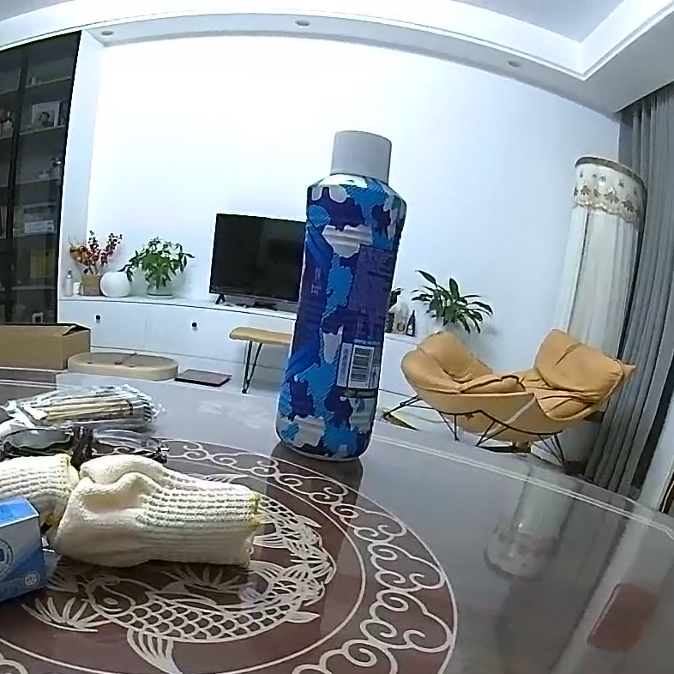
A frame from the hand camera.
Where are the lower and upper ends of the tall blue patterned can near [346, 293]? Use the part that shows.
[318, 456] and [368, 133]
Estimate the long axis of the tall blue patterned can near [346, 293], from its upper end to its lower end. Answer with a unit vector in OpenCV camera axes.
[-0.18, 0.98, 0.08]
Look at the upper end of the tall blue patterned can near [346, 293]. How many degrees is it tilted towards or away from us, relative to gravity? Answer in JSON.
{"direction": "away", "degrees": 1}
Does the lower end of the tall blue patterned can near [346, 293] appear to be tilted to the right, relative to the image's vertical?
no
